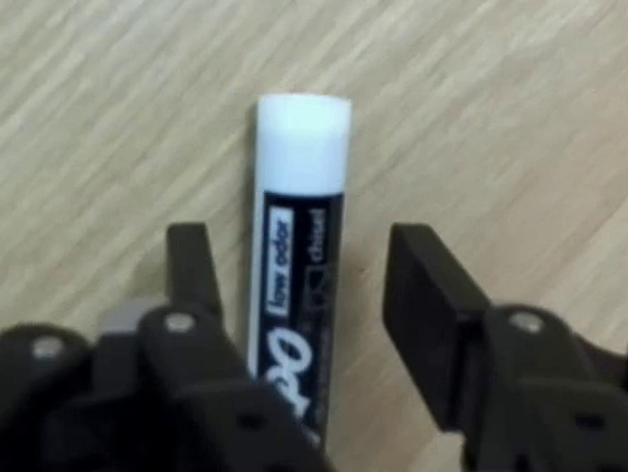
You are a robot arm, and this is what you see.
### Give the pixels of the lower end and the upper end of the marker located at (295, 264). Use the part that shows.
(289, 439) and (302, 94)

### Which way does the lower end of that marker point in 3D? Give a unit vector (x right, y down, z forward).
(-0.05, 0.97, 0.23)

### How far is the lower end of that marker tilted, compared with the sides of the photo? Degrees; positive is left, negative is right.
2

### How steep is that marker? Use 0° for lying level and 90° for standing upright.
0 deg

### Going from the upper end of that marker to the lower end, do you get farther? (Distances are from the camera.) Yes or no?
Yes

